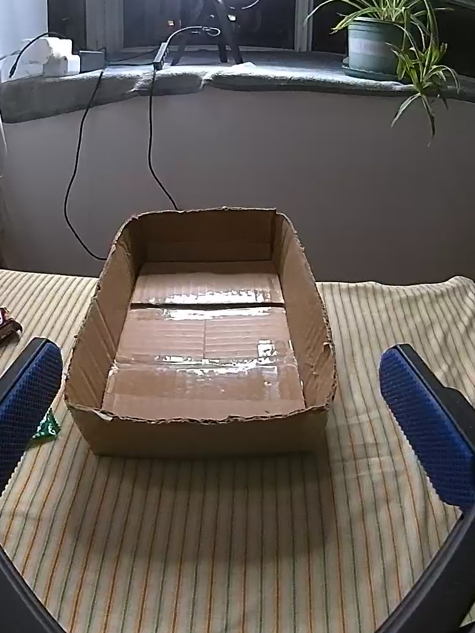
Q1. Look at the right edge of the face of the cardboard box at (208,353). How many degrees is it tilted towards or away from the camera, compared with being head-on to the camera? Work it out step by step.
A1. Normal (right, down, forward): [0.00, -0.74, -0.67]
Result: towards the camera by 3°

